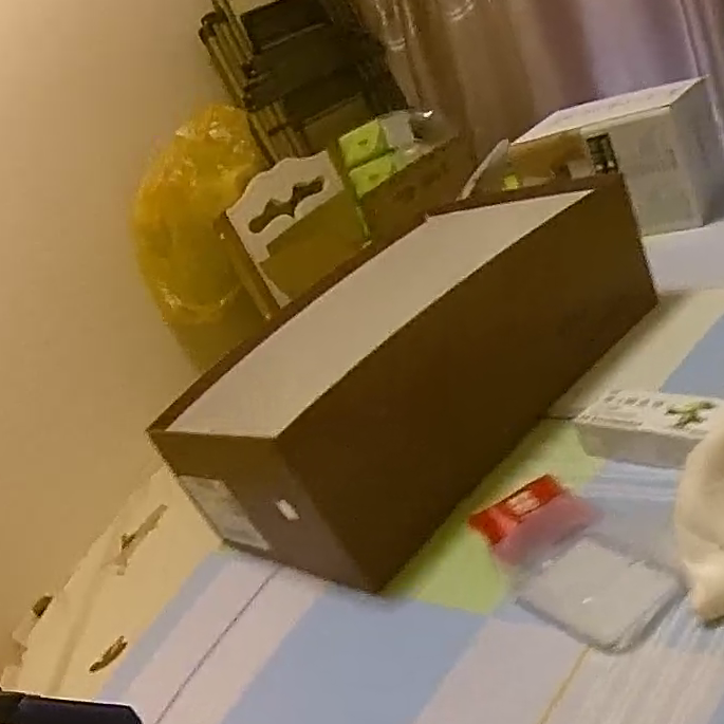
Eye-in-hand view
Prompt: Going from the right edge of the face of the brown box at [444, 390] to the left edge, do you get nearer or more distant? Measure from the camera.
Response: nearer

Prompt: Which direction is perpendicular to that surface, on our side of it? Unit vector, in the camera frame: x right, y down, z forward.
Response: x=0.55, y=0.01, z=-0.83

